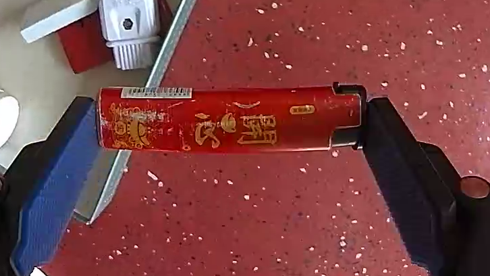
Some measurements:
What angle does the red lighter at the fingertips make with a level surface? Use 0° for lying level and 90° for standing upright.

5°

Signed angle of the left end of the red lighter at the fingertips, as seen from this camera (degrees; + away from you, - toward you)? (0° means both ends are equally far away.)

0

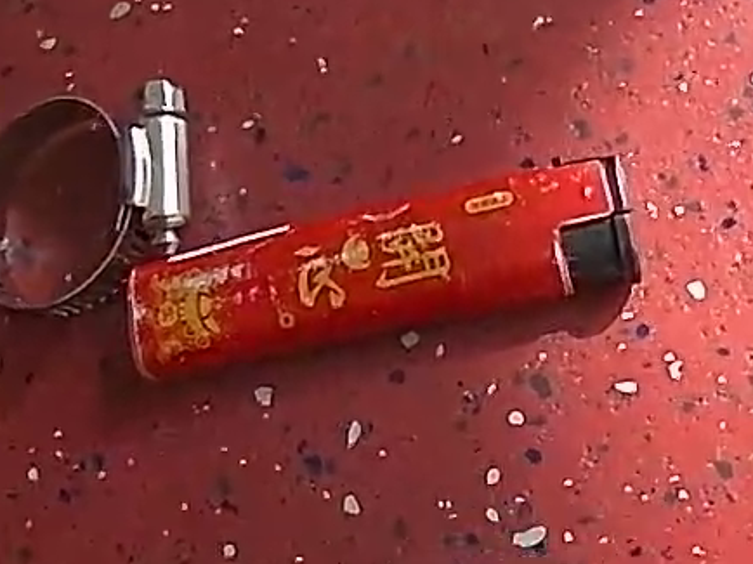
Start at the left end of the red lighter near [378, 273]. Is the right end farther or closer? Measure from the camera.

closer

